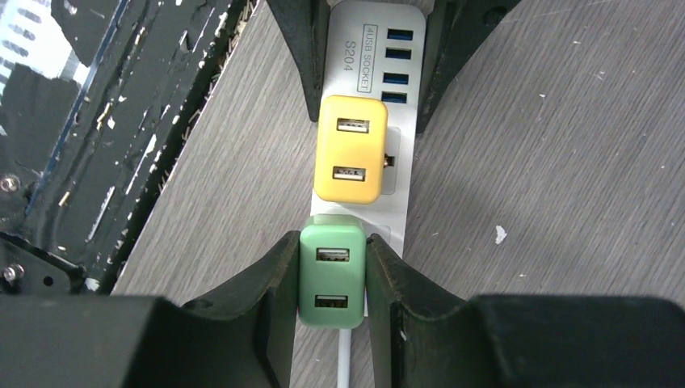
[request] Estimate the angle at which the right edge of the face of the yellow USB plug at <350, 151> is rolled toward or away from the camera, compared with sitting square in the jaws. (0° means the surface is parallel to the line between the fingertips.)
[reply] toward the camera by 1°
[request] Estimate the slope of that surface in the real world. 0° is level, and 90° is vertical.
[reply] 3°
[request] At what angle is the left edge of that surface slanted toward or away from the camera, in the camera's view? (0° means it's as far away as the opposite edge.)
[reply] toward the camera by 1°
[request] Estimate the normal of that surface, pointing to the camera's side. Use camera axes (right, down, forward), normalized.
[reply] (0.00, 0.04, -1.00)
